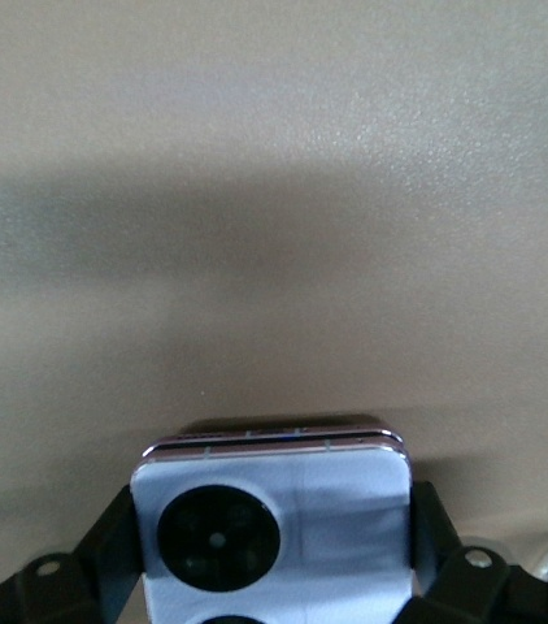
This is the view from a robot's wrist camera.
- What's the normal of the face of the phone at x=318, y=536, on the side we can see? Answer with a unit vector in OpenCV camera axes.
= [0.00, 0.16, -0.99]
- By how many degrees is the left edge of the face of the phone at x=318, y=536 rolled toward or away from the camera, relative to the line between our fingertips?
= Toward by 4°.
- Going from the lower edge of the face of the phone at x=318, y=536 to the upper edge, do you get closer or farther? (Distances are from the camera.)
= Closer.
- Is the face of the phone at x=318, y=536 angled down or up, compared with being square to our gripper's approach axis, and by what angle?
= Down by 3°.
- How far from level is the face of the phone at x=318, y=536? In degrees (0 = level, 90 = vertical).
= 5°.
